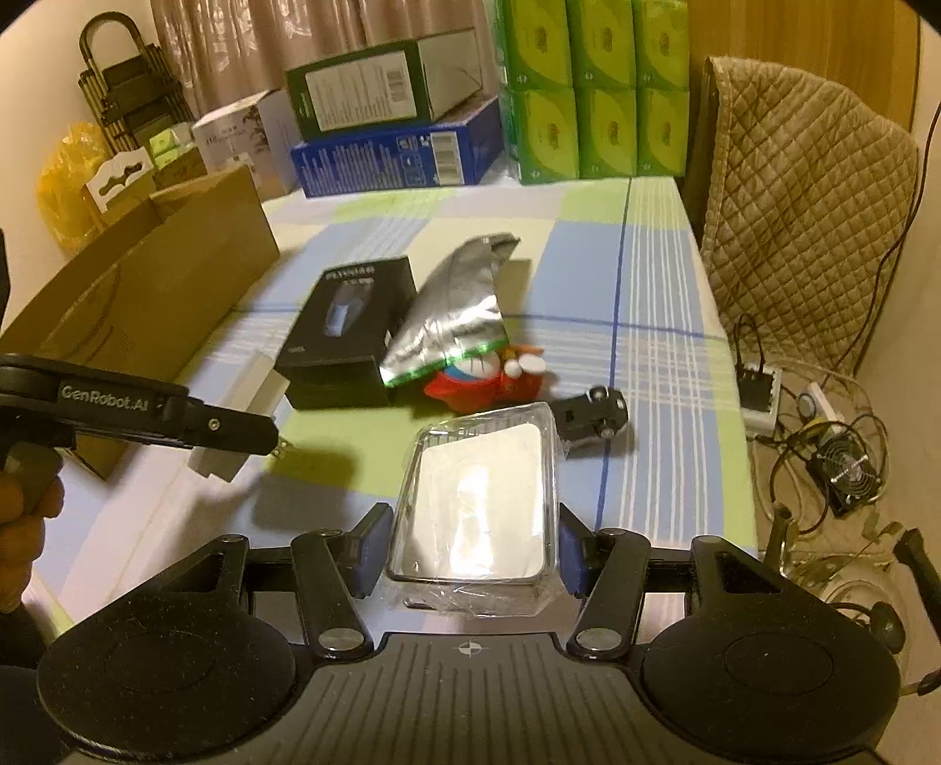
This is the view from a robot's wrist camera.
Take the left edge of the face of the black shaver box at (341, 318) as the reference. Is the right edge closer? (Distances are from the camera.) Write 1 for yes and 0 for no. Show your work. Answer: Normal (right, down, forward): x=-0.13, y=-0.69, z=-0.72
Result: 1
